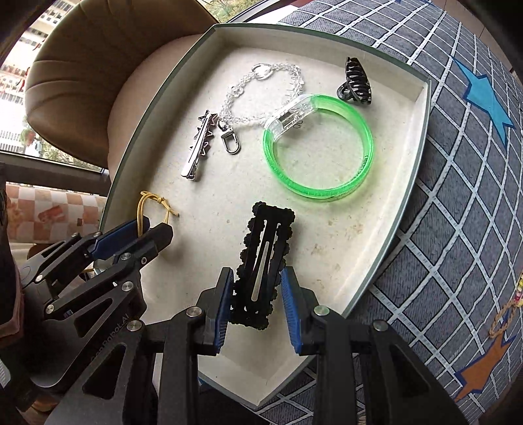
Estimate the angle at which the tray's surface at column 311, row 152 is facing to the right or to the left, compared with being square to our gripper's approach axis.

To the left by 16 deg.

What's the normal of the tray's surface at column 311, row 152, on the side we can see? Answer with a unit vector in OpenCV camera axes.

[-0.25, -0.07, -0.97]

